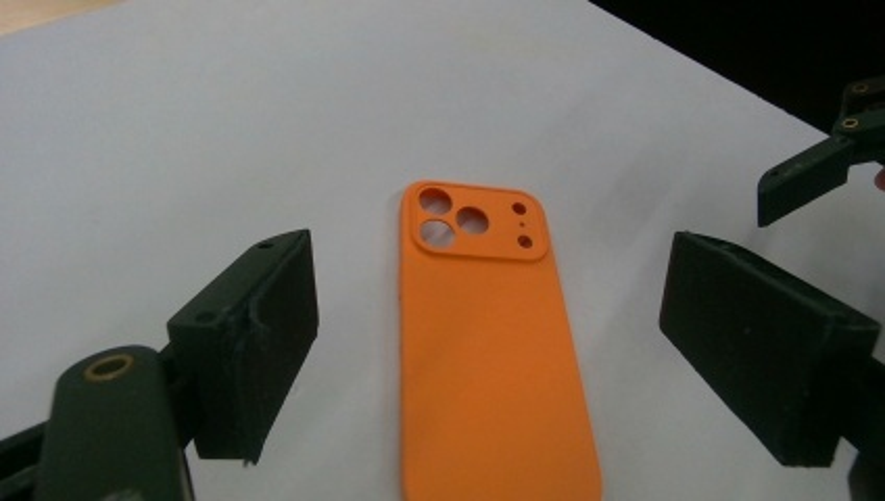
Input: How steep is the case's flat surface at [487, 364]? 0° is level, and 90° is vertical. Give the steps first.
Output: Normal (right, down, forward): (0.21, -0.53, -0.82)
Up: (0.20, -0.54, -0.82)
Result: 1 degree
